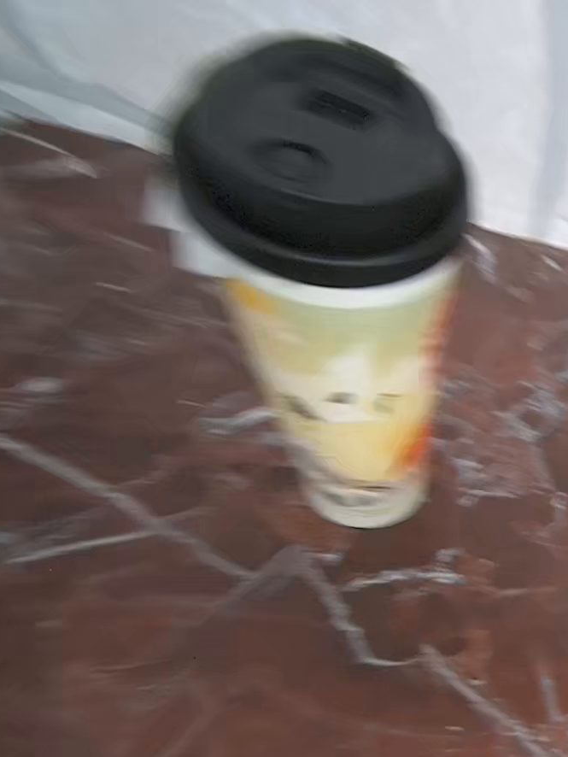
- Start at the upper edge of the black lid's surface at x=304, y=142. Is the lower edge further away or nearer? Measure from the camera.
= nearer
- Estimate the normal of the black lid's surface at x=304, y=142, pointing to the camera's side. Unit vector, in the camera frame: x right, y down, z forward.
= [-0.10, -0.55, -0.83]
